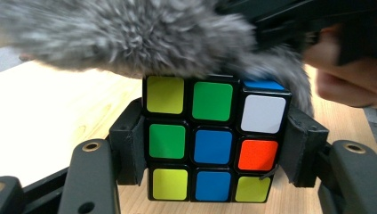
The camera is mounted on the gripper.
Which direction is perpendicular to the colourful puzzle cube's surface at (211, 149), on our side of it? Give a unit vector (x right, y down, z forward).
[-0.04, 0.21, -0.98]

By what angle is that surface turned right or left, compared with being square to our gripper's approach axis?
2 degrees left.

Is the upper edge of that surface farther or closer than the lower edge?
Closer.

